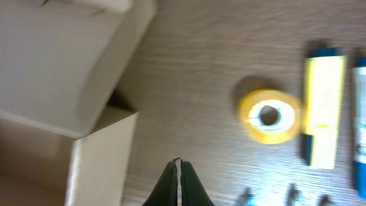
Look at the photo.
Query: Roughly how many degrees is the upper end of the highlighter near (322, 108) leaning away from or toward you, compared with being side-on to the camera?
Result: 9 degrees toward
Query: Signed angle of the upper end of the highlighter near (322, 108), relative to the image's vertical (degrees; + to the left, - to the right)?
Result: -3
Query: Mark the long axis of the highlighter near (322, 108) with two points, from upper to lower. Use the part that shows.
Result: (325, 47) and (318, 169)
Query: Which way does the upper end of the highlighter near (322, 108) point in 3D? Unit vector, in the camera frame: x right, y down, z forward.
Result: x=-0.03, y=-0.99, z=-0.12
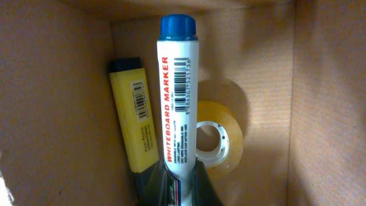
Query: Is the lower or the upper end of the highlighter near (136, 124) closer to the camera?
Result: Upper
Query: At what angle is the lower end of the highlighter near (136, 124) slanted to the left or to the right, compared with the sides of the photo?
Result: 9 degrees right
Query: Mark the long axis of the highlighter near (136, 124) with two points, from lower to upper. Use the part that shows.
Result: (147, 194) and (126, 58)
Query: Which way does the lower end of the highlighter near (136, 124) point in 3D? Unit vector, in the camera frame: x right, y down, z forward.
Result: x=0.10, y=0.97, z=0.20
